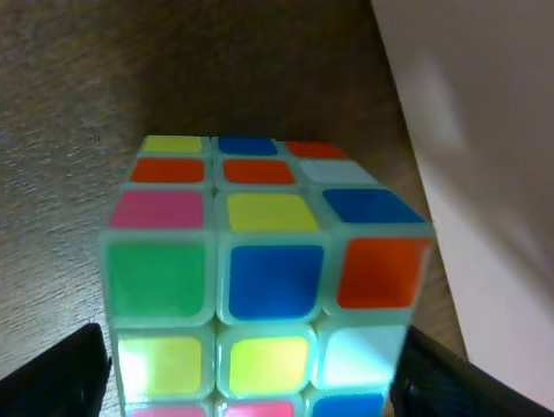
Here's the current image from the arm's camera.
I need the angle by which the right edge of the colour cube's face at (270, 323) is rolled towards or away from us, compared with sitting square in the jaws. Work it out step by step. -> Normal (right, down, forward): [0.18, 0.40, -0.90]
Line between the fingertips: [1.00, 0.01, 0.07]
Result: Away from us by 7 deg
